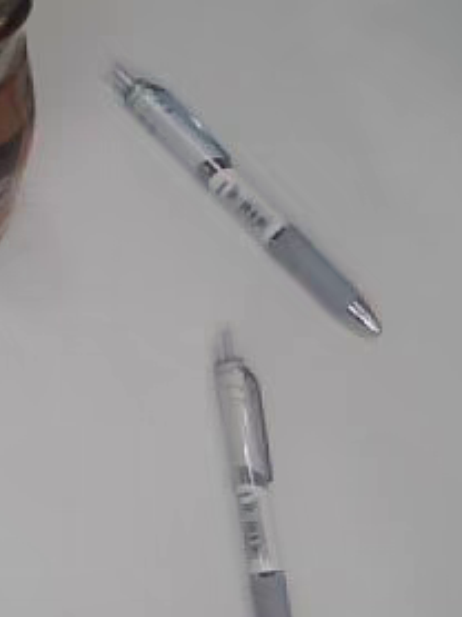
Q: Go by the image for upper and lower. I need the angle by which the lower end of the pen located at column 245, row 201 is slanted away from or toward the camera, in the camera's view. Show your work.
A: Ends: lower column 375, row 336; upper column 116, row 65
Axis, upper to lower (right, down, forward): (0.67, 0.74, -0.07)
Result: toward by 7°
